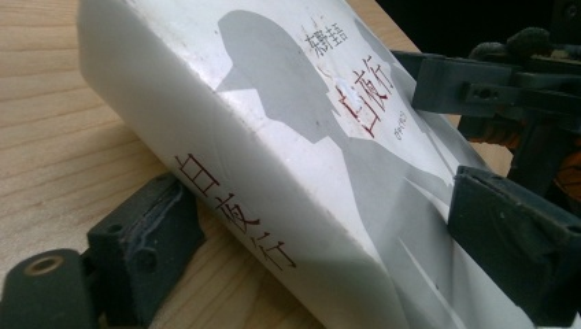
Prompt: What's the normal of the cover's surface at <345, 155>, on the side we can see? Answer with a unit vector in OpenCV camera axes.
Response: x=0.60, y=-0.42, z=-0.68

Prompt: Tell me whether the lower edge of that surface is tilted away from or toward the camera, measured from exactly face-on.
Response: Toward.

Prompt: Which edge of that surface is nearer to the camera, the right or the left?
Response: Left.

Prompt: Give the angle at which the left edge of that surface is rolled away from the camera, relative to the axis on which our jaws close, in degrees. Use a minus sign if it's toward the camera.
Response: -37

